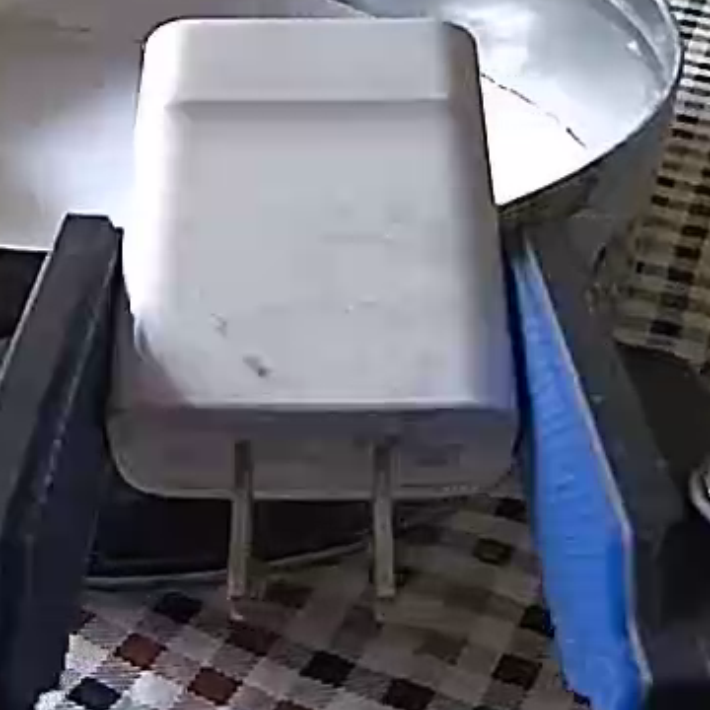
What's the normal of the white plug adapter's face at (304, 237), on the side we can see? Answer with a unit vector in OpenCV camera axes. x=0.04, y=-0.44, z=-0.90
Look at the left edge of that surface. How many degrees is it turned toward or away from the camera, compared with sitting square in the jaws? 0°
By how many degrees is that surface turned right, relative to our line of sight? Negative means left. 0
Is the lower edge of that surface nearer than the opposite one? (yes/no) yes
